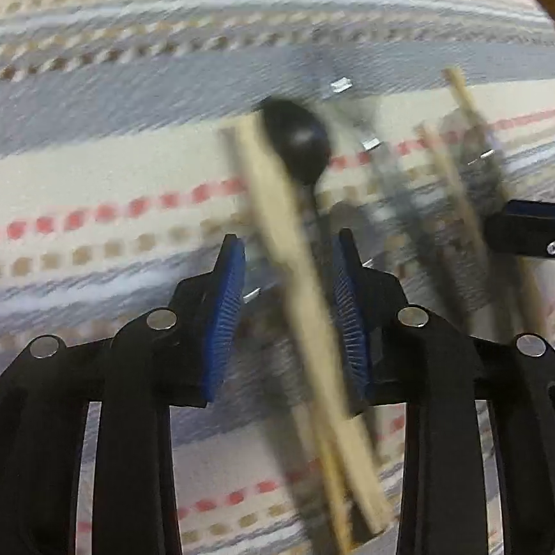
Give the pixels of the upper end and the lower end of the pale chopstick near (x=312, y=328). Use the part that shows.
(x=249, y=114) and (x=381, y=532)
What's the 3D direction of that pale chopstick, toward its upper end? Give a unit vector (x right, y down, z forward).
(-0.28, -0.96, 0.02)
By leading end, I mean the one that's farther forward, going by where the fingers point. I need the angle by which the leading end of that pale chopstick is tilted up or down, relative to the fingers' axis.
up by 55 degrees
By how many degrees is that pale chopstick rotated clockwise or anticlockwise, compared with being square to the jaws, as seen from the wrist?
anticlockwise by 20 degrees
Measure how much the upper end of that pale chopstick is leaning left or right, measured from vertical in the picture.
left by 18 degrees
